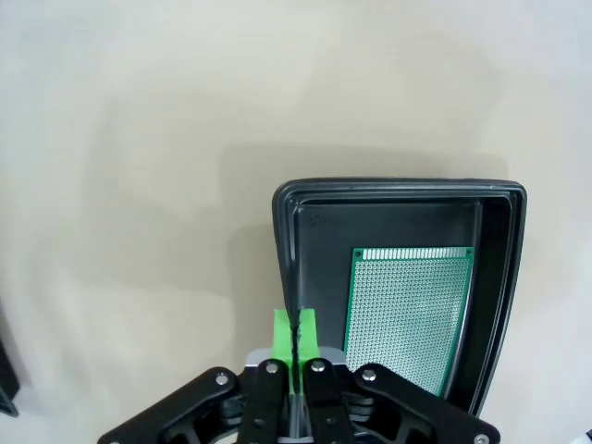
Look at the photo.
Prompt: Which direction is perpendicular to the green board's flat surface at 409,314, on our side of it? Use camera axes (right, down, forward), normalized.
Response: x=0.07, y=0.19, z=-0.98

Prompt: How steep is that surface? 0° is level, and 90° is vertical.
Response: 1°

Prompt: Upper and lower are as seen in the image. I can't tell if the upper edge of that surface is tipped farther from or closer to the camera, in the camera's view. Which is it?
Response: Closer

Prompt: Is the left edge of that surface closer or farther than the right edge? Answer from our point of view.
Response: Closer

